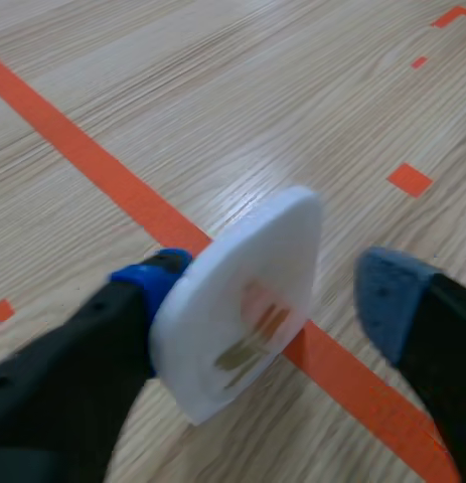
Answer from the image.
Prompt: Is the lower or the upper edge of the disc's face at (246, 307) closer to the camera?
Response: Upper.

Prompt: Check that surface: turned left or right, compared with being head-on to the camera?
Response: Right.

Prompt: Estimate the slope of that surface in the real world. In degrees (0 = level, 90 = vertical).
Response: 83°.

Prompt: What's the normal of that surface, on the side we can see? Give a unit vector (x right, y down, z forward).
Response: x=0.68, y=0.51, z=-0.52

